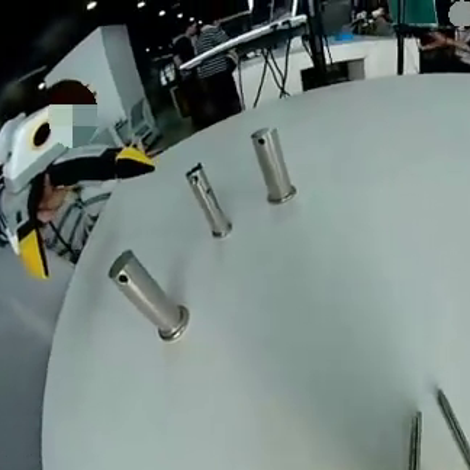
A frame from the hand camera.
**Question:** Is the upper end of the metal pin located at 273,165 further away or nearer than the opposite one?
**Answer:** Nearer.

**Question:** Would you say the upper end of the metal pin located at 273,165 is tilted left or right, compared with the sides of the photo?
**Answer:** Left.

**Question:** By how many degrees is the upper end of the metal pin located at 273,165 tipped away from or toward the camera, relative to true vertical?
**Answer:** 0 degrees.

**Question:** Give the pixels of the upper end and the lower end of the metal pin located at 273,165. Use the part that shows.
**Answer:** 262,129 and 284,200

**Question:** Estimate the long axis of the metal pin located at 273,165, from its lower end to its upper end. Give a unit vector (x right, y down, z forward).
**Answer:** [-0.42, -0.74, -0.53]

